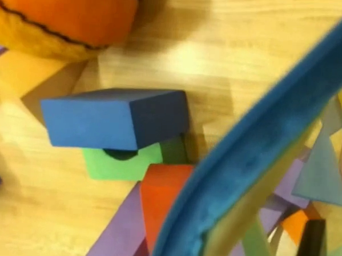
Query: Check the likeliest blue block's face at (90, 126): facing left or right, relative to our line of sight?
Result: left
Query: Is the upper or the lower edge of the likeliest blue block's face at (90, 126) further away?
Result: lower
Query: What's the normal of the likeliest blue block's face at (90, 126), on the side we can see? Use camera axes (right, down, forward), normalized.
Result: x=-0.54, y=0.20, z=-0.82
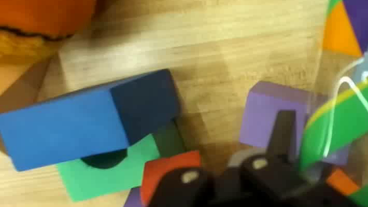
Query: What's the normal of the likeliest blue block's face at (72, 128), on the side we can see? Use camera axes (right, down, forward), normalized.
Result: x=-0.40, y=0.24, z=-0.89
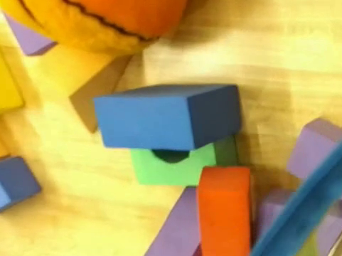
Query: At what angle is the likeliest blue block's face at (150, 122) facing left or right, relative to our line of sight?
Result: left by 37°
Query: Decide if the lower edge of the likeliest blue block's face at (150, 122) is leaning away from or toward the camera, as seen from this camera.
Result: away
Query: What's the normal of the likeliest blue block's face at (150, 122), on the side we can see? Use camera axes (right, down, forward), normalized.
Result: x=-0.56, y=0.20, z=-0.80
